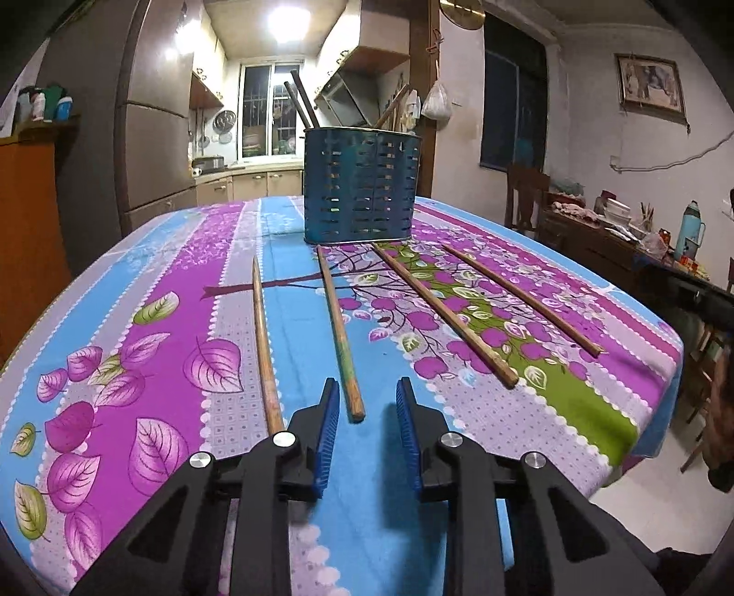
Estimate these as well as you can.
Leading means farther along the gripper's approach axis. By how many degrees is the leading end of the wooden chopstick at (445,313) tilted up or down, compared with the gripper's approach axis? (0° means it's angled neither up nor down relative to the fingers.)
18° up

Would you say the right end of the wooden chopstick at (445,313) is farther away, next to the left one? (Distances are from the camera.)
nope

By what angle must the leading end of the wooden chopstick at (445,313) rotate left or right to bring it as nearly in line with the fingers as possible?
turn it 20° right

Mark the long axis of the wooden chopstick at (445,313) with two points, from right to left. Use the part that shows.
(515,384) and (372,244)

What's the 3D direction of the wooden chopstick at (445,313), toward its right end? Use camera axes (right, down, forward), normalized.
[0.34, 0.48, -0.81]

